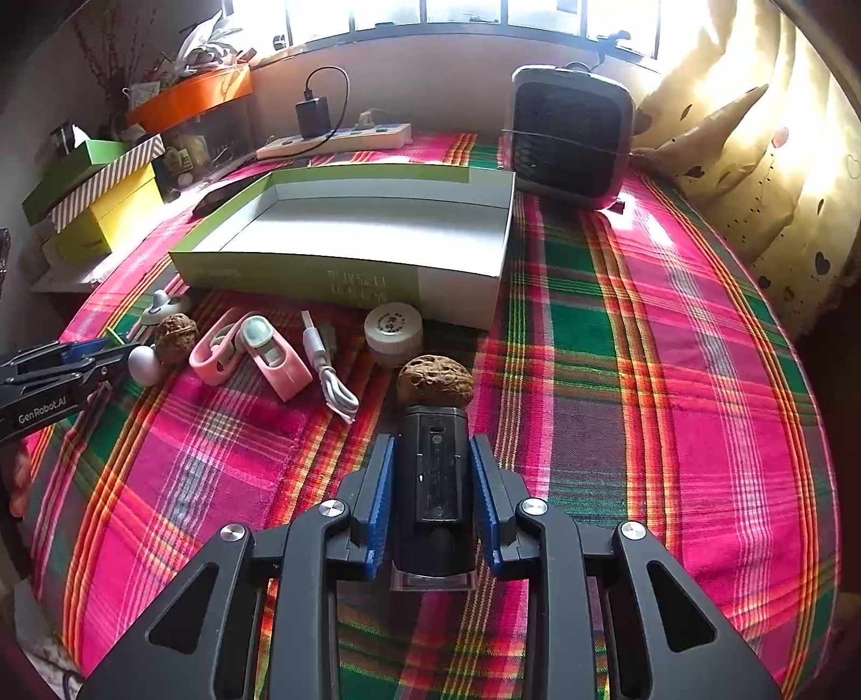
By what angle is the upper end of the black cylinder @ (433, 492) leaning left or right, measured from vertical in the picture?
Right by 1°.

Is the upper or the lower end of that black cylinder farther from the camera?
Upper.

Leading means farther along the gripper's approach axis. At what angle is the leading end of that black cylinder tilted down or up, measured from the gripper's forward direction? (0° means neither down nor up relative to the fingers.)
Up by 40°.

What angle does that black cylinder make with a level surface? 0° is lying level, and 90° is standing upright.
3°.

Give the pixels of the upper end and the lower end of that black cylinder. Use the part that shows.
(435, 406) and (431, 577)

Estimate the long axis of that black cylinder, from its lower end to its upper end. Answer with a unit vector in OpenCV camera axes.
[0.02, -0.80, 0.60]

